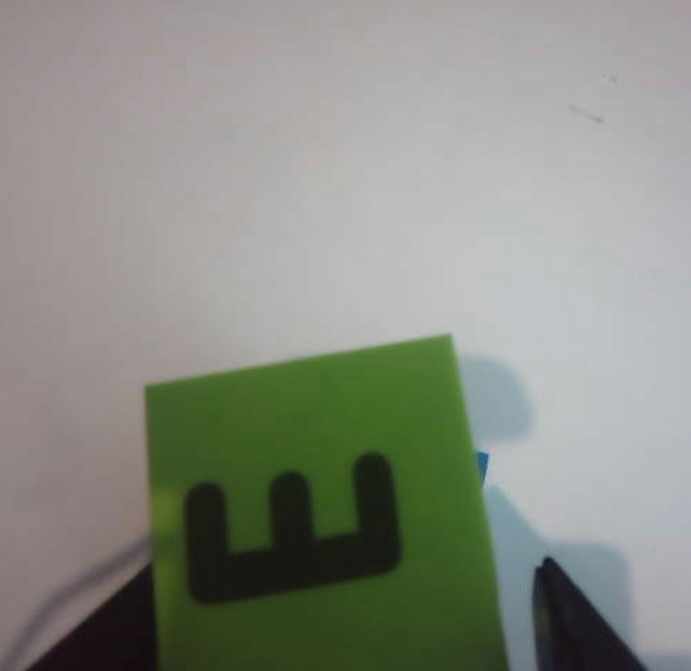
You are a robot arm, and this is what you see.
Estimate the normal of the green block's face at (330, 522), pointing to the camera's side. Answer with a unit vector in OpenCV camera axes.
x=-0.07, y=-0.28, z=-0.96
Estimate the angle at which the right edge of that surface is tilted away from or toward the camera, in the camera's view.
5° toward the camera
